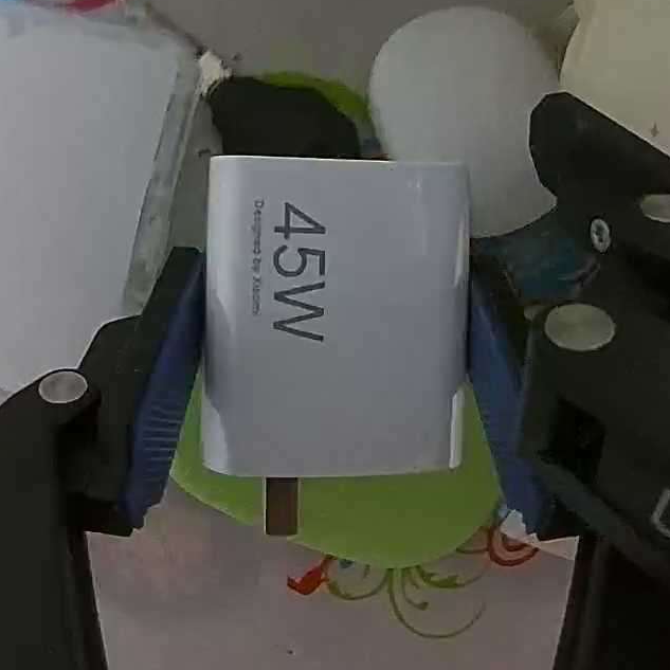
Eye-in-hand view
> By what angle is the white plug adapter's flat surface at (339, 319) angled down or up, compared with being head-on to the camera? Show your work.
Normal (right, down, forward): x=0.04, y=0.14, z=-0.99
Result: down by 7°
